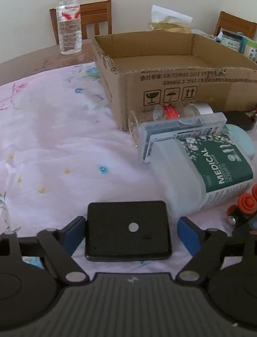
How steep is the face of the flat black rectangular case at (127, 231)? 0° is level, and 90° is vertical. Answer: 4°
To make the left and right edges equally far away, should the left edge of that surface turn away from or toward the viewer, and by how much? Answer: 0°
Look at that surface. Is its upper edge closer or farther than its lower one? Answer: farther
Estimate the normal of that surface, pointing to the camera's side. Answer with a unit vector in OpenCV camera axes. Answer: x=0.01, y=-0.57, z=-0.82
